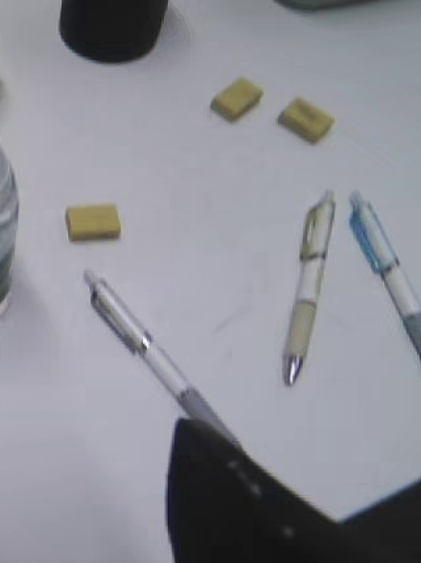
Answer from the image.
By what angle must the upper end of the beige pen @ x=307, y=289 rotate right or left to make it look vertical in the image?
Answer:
turn it left by 10 deg
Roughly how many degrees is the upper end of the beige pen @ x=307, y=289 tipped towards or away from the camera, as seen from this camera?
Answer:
away by 37 deg
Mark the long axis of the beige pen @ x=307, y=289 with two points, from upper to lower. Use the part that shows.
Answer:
x=326, y=190 and x=290, y=385
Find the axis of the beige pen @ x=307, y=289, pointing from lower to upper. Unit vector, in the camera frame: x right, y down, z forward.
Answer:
(0.20, -0.80, 0.57)
